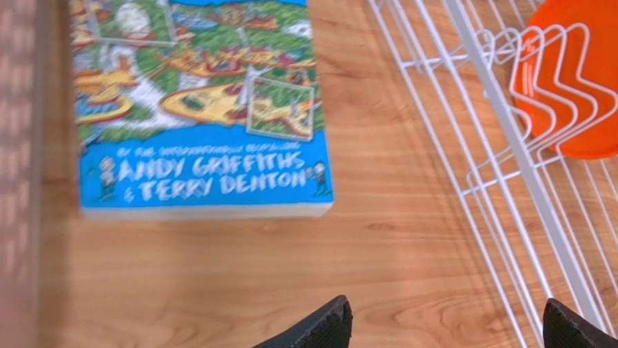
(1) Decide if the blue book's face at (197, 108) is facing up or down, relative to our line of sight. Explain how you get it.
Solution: Normal (right, down, forward): x=0.21, y=-0.38, z=-0.90
Result: up
